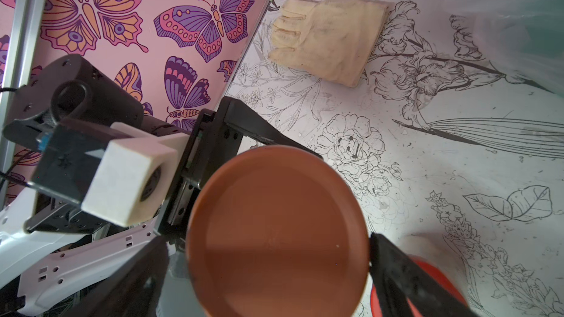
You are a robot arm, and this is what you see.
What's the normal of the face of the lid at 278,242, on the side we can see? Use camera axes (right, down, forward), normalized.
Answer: (0.00, 0.02, -1.00)
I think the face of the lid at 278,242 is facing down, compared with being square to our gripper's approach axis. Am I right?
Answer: No
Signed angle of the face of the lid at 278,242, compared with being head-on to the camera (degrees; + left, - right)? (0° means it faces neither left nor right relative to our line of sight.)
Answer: 1
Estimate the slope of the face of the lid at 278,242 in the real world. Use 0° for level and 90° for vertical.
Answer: 36°
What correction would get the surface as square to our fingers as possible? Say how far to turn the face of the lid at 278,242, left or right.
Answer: Turn it 5° right
